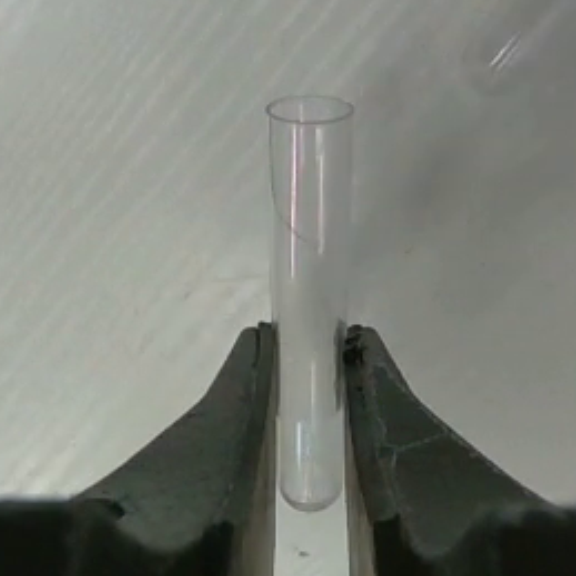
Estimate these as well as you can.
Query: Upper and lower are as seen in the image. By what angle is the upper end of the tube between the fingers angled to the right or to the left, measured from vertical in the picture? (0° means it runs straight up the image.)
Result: left by 1°
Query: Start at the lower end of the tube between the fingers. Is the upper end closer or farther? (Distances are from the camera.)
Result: closer
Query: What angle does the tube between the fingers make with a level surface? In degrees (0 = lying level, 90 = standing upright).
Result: 15°
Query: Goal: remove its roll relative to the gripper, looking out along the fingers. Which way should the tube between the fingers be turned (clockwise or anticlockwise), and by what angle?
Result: turn it clockwise by 1°
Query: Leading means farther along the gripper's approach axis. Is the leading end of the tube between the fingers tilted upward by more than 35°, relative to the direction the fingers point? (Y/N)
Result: Y
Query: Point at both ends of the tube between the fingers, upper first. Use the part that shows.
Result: (x=307, y=96) and (x=316, y=510)
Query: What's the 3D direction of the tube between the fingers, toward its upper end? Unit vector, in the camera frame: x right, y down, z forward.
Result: x=-0.03, y=-0.98, z=-0.21
